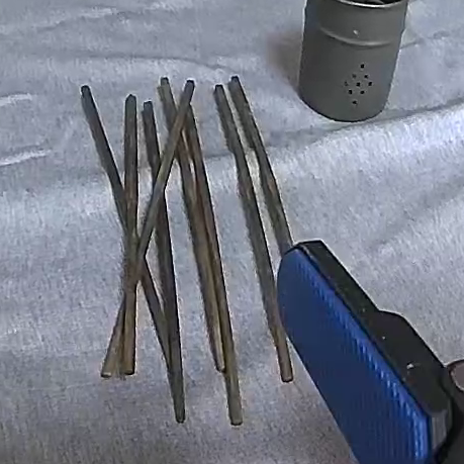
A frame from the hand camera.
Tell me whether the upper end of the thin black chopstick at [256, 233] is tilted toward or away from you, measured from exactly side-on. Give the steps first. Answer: Ends: upper [219, 85]; lower [284, 382]
Axis, lower to upper (right, down, forward): x=-0.16, y=-0.78, z=0.61
Result: away
